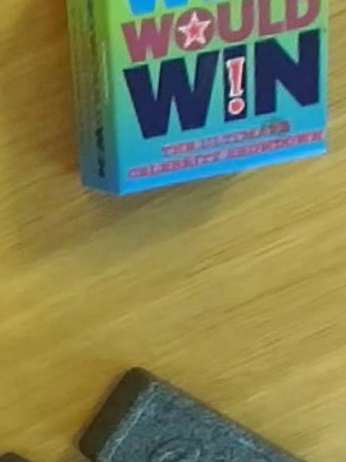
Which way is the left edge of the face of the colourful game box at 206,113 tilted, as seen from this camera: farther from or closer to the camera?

Closer.

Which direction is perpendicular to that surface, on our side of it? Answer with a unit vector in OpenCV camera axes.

[0.39, 0.15, -0.91]

